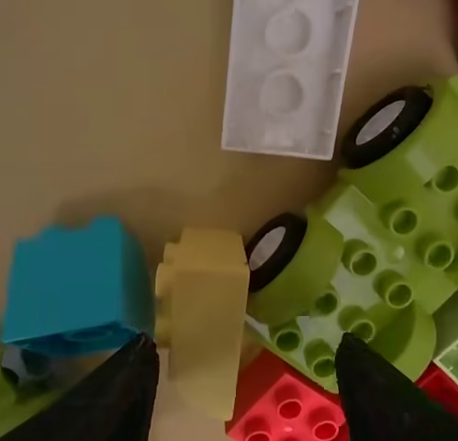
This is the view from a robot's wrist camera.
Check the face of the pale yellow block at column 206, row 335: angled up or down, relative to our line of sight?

Down.

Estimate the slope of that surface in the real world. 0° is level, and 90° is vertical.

2°.

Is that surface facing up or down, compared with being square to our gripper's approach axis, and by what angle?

11° up.

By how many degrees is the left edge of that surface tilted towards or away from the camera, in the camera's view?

0°.

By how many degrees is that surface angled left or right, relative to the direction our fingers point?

5° right.

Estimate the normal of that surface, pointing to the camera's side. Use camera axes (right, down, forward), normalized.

[0.05, 0.25, -0.97]

